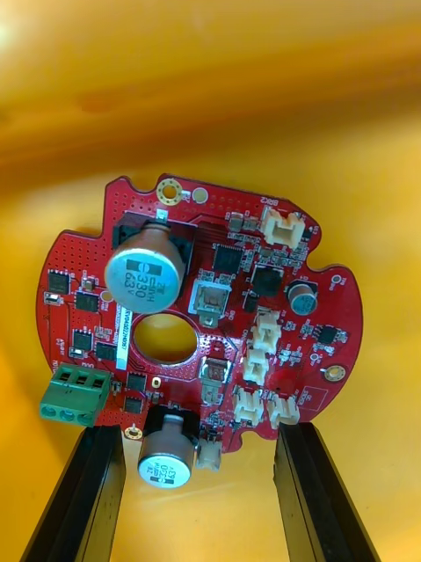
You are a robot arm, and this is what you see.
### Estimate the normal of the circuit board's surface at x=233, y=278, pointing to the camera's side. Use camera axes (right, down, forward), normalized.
(-0.06, 0.40, -0.91)

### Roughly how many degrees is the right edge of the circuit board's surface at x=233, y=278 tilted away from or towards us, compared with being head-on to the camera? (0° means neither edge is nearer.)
0°

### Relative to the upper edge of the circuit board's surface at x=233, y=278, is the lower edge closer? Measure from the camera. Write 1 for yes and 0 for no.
0

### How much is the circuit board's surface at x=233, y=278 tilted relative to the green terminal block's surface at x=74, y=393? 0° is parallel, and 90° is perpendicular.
80°

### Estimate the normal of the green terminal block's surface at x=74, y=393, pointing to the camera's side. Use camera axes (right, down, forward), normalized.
(0.26, -0.79, -0.55)

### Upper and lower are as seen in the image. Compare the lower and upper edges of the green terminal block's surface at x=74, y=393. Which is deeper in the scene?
upper

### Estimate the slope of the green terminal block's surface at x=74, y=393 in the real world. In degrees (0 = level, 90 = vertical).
78°

